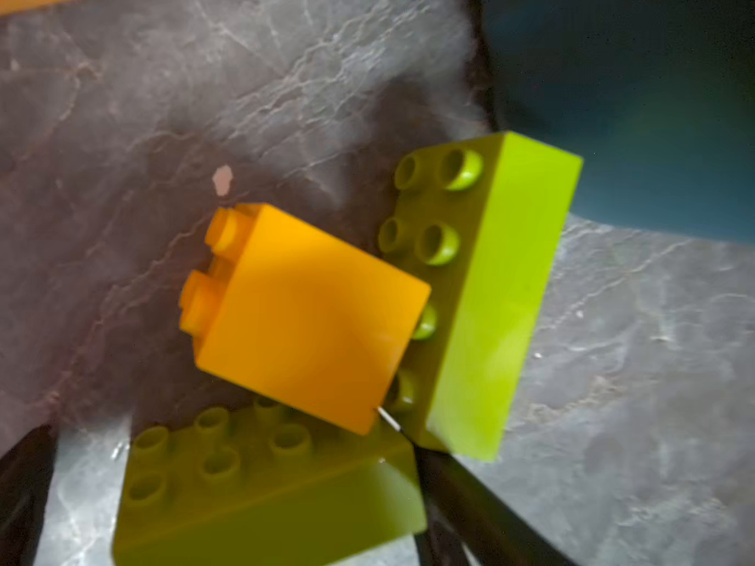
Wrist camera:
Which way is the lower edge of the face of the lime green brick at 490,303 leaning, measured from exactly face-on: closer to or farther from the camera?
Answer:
Farther
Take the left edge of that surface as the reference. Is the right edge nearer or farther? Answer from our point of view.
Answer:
Farther
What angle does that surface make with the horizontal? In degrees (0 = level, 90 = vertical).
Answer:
0 deg
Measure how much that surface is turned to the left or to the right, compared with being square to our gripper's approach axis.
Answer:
Right by 7 deg
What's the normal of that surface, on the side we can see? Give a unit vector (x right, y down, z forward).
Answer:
x=0.49, y=0.19, z=-0.85
